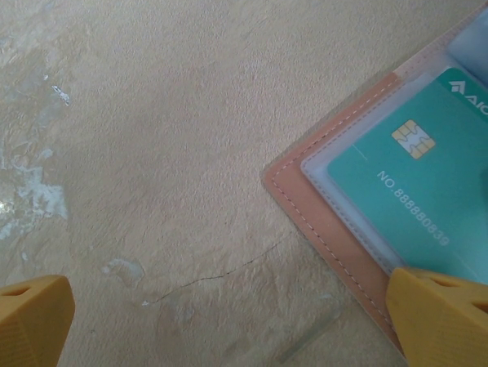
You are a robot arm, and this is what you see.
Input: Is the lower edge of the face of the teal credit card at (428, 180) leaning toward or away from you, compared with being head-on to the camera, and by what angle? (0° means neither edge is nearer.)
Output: Toward by 12 degrees.
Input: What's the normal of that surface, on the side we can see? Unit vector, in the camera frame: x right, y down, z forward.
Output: x=-0.13, y=-0.18, z=-0.97
